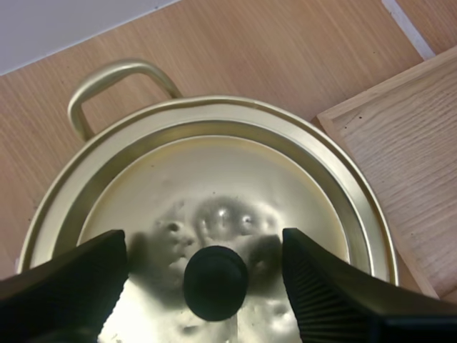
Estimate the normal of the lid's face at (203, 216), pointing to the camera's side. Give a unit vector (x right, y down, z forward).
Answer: x=0.04, y=-0.24, z=-0.97
